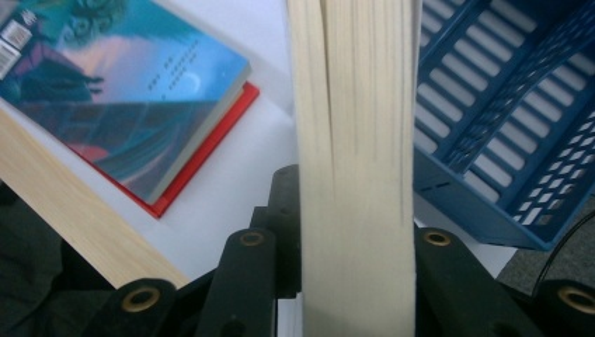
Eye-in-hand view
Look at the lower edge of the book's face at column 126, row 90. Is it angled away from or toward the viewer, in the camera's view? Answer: toward
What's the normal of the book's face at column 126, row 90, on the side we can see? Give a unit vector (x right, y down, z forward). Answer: (-0.02, -0.13, -0.99)
